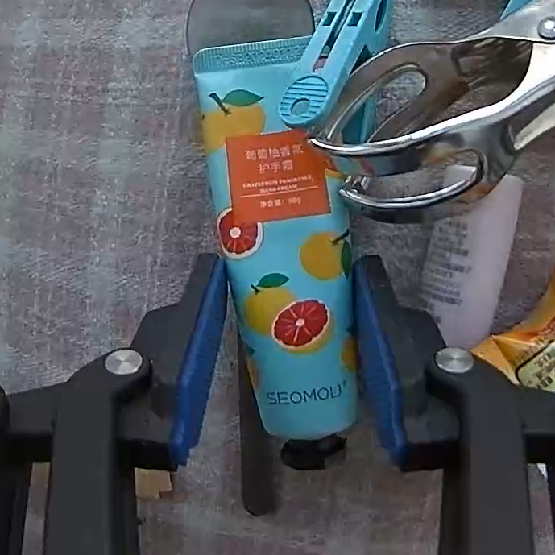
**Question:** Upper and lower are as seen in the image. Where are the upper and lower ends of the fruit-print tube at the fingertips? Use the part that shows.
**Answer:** (227, 43) and (327, 436)

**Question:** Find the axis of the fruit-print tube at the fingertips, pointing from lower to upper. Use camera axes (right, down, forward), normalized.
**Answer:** (-0.25, -0.97, -0.07)

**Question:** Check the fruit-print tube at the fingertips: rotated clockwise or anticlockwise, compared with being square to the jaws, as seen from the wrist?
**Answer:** anticlockwise

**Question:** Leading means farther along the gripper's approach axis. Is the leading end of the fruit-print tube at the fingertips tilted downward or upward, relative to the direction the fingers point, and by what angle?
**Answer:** upward by 64 degrees

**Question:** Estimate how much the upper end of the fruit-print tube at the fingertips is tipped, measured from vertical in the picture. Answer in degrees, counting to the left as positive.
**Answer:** 14

